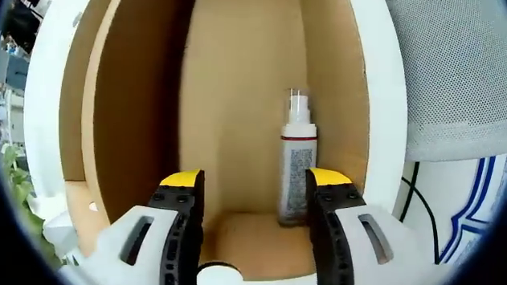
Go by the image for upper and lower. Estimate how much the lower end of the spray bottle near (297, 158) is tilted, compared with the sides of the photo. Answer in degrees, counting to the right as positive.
-4

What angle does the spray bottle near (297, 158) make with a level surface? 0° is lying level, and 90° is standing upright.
4°

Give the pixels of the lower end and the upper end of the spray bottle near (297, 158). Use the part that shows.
(289, 225) and (300, 89)

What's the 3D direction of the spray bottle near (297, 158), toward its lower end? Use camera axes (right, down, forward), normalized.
[-0.06, 1.00, 0.06]

